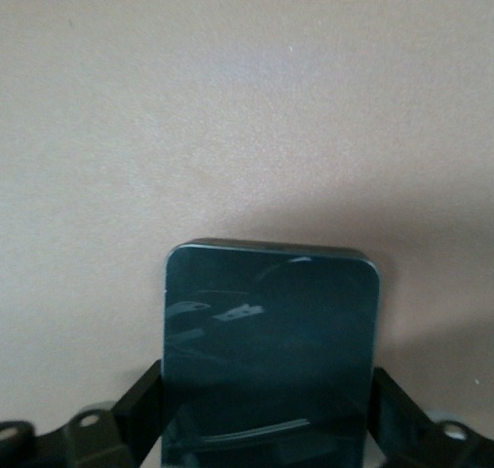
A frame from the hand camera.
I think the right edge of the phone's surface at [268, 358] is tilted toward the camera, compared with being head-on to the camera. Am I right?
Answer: Yes
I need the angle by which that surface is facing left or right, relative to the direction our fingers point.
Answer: Left by 4 deg
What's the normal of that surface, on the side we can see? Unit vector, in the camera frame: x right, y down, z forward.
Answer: [-0.20, 0.07, -0.98]
